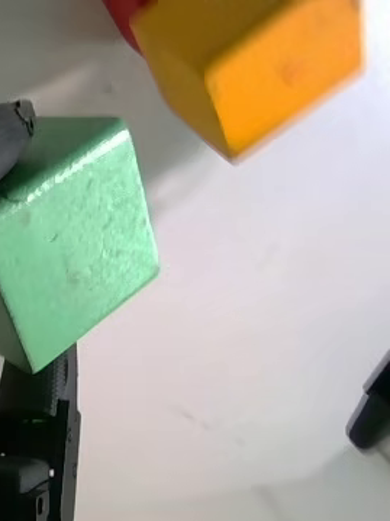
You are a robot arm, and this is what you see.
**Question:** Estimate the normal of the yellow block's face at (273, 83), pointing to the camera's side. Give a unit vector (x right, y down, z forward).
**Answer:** (0.49, 0.62, -0.61)

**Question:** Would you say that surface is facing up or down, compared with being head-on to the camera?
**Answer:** Down.

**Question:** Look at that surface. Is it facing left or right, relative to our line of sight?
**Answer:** Right.

